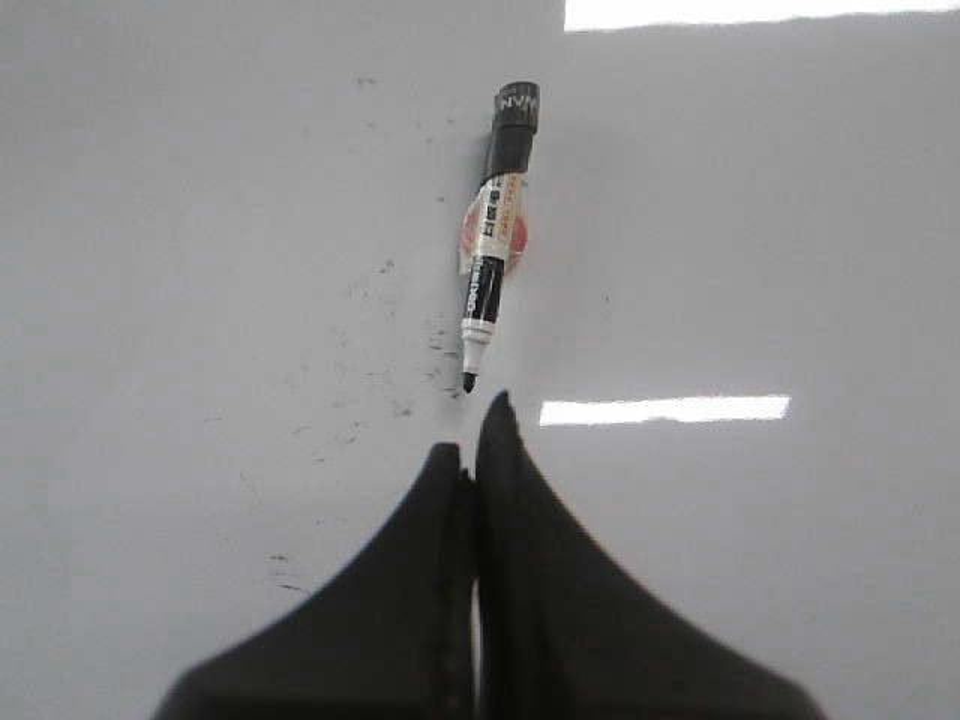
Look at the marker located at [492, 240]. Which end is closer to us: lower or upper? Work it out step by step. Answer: Ends: upper [519, 80]; lower [466, 392]
Axis, lower to upper (right, down, forward): x=0.16, y=-0.98, z=0.09
Result: the lower end
